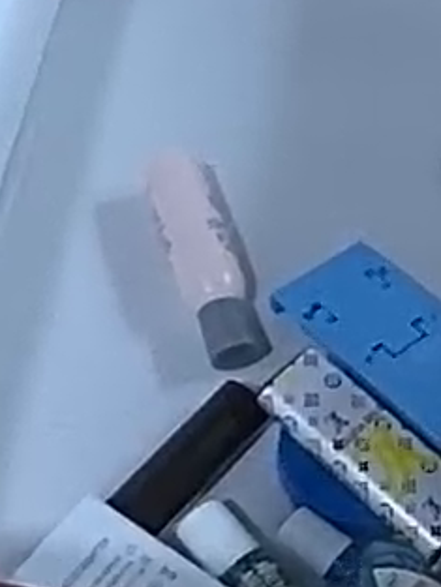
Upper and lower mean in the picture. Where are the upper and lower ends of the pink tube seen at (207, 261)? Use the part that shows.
(166, 153) and (249, 369)
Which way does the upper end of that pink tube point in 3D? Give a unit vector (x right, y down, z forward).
x=-0.32, y=-0.84, z=0.44
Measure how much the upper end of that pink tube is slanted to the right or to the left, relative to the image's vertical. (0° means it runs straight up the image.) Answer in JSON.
{"direction": "left", "degrees": 21}
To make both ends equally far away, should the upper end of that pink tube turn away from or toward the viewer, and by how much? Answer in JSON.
{"turn": "toward", "degrees": 28}
